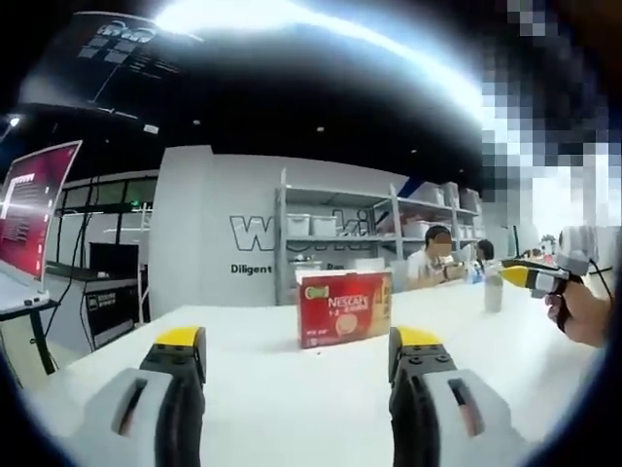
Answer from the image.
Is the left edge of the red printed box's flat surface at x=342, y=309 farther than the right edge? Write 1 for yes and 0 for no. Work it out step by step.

Normal (right, down, forward): (0.27, -0.15, -0.95)
Result: 0

